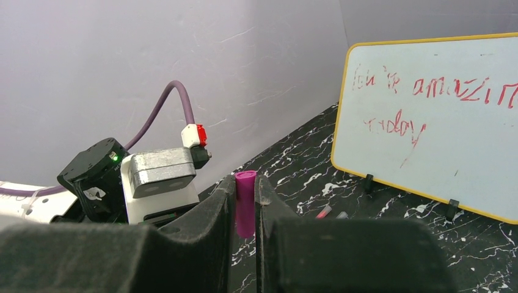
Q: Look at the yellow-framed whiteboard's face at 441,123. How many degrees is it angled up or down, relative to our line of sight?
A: down by 1°
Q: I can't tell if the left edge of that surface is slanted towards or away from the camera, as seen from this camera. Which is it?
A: away from the camera
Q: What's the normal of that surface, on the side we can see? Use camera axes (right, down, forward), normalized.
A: [-0.74, 0.08, -0.67]
